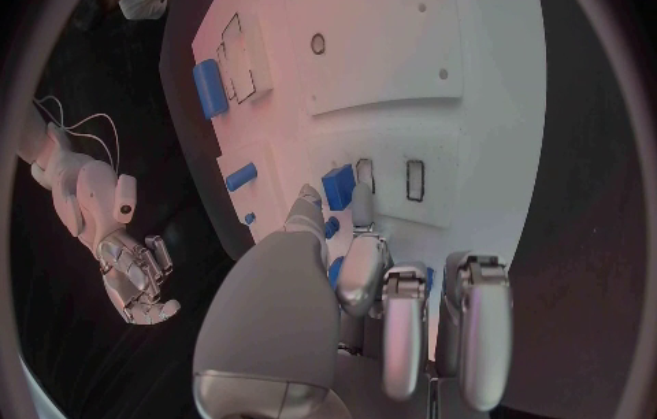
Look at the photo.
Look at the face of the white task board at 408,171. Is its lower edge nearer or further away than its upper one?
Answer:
Further away.
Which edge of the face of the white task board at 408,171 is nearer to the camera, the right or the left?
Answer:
The right edge.
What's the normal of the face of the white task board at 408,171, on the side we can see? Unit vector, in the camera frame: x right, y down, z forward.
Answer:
[-0.56, 0.45, -0.69]
